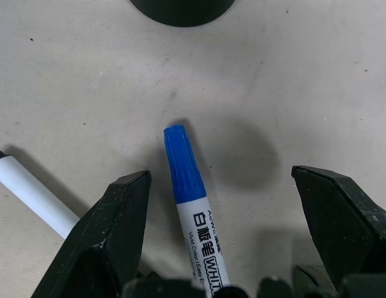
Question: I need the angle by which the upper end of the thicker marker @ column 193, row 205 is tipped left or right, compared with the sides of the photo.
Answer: 15° left

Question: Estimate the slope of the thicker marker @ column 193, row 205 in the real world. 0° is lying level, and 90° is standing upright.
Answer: 4°

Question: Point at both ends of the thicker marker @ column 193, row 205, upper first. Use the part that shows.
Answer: column 172, row 125 and column 216, row 295

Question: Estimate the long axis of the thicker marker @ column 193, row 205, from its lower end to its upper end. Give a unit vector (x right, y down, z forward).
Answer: (-0.26, -0.95, 0.16)

